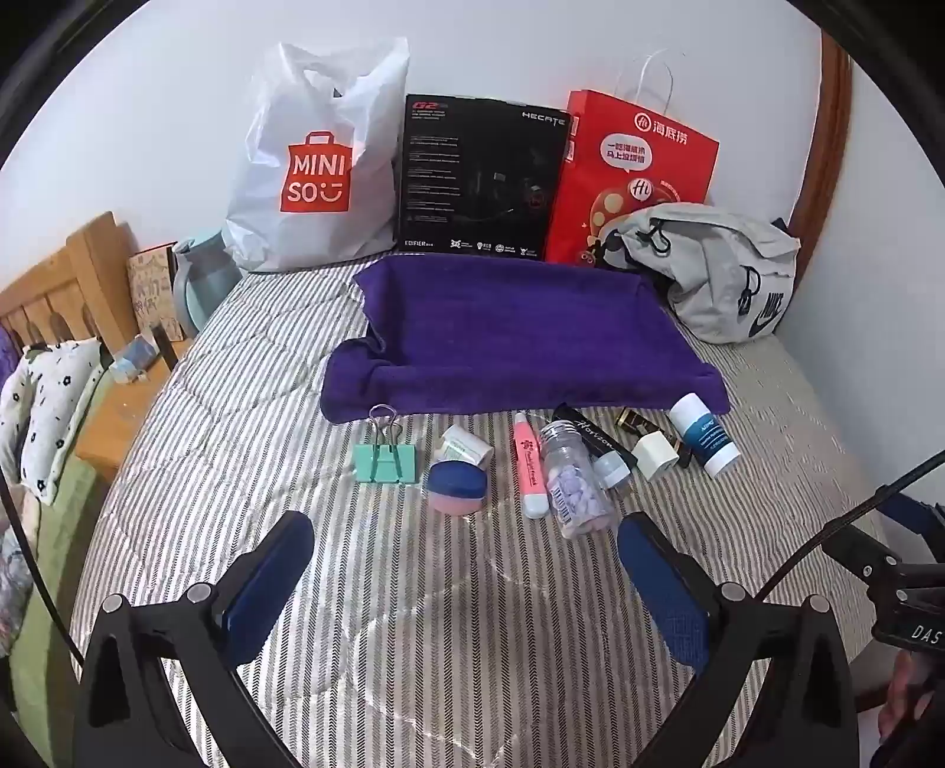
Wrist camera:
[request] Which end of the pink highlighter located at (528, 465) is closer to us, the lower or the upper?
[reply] lower
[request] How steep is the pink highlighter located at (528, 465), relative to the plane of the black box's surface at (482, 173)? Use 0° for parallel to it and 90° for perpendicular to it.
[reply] 89 degrees
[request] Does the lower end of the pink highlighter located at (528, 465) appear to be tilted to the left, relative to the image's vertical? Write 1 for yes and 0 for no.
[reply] 0
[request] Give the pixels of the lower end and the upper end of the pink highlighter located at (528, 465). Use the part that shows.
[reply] (536, 518) and (520, 411)
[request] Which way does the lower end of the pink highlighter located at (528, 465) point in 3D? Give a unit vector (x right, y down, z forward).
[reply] (0.03, 0.70, -0.72)
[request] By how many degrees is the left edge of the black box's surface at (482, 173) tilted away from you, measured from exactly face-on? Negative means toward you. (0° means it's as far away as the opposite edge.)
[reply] -3
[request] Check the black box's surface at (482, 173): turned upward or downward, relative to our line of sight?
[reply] down
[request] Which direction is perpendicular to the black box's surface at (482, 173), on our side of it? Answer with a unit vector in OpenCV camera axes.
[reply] (0.02, 0.69, -0.72)
